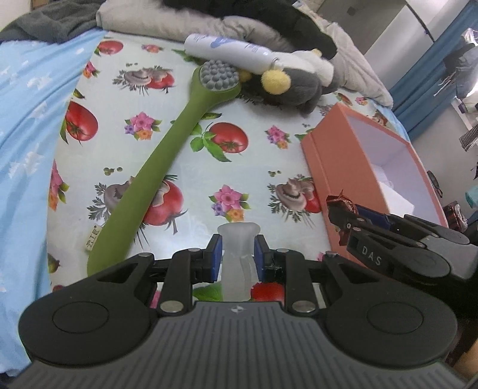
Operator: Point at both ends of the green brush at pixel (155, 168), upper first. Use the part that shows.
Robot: (228, 64) and (97, 280)
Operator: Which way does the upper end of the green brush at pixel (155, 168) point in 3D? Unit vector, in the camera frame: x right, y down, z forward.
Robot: x=0.25, y=-0.79, z=0.56
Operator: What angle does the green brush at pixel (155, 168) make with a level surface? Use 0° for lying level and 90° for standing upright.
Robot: 0°
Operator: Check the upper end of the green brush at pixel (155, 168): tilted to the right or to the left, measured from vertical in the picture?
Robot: right
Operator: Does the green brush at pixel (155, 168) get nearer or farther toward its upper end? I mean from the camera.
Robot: farther
